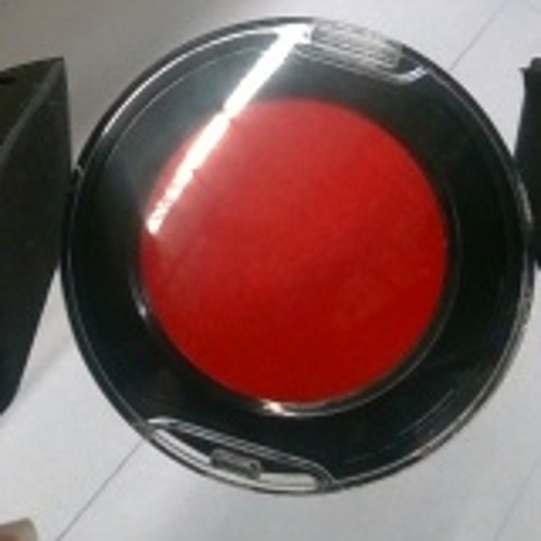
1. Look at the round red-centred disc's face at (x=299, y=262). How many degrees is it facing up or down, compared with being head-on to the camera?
up by 5 degrees
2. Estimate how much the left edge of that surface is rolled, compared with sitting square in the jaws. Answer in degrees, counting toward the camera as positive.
1
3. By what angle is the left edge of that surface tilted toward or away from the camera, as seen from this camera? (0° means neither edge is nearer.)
toward the camera by 5 degrees
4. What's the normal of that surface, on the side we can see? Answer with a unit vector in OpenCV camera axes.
(0.04, -0.08, -1.00)
